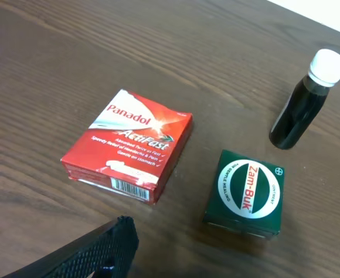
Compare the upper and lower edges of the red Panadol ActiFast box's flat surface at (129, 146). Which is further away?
upper
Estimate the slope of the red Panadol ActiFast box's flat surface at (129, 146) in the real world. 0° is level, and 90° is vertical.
0 deg
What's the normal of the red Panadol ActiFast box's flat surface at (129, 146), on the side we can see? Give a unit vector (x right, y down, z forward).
x=0.04, y=-0.60, z=-0.80
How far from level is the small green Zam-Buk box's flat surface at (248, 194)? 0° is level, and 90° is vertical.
2 deg
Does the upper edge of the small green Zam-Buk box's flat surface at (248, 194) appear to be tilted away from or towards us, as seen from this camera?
away
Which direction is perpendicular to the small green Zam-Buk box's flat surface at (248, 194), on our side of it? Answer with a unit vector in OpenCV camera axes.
x=0.03, y=-0.58, z=-0.82
